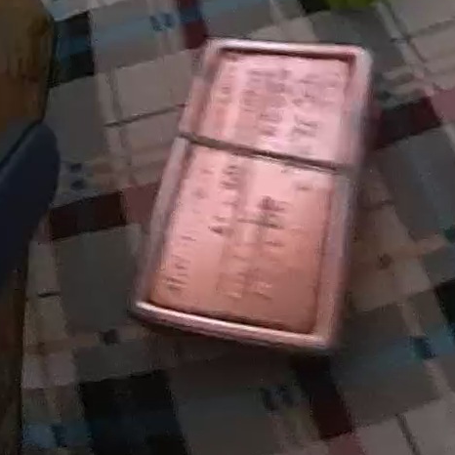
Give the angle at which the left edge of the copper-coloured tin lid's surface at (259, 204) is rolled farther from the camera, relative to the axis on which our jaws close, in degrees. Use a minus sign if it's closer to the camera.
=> 7
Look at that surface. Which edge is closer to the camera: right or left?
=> Right.
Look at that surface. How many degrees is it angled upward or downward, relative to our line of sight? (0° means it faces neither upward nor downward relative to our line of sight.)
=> 22° up.
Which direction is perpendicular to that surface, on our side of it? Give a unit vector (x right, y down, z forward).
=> [-0.21, -0.33, -0.92]
